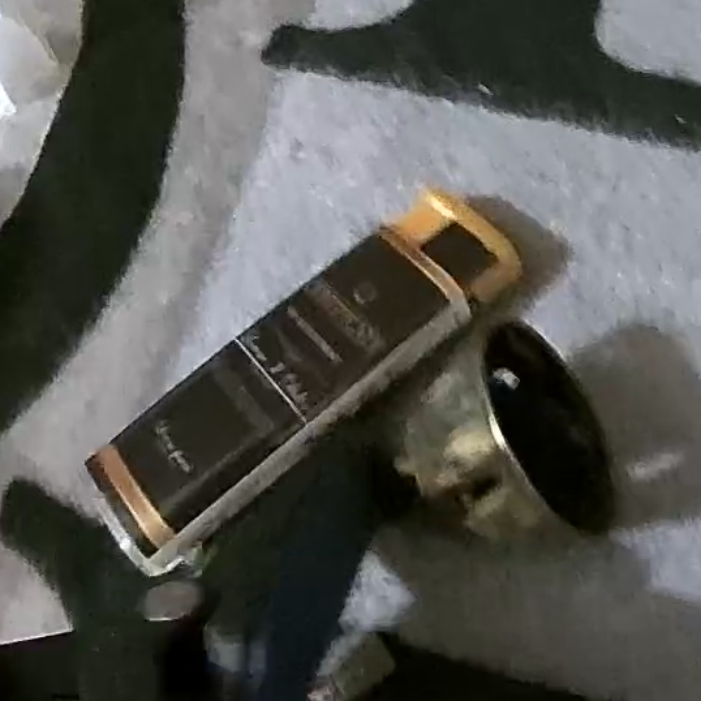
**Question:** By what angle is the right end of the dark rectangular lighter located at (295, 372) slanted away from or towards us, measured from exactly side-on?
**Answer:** 6 deg away from us.

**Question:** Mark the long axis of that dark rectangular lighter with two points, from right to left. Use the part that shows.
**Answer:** (488, 214) and (110, 532)

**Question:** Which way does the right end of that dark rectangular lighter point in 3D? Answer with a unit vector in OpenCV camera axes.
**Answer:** (0.76, -0.63, 0.16)

